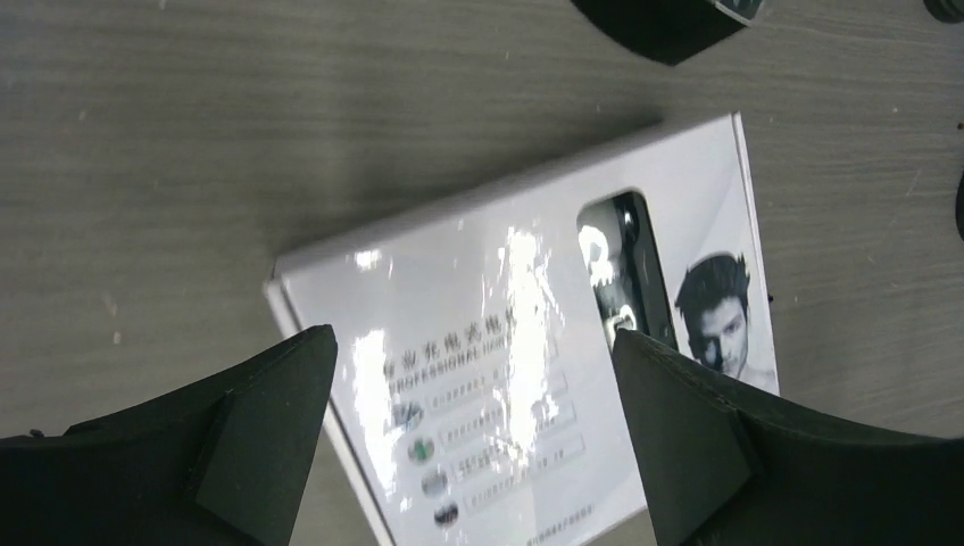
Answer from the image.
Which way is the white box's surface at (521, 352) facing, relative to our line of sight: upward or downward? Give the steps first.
Normal (right, down, forward): [0.35, 0.15, -0.92]
Result: downward
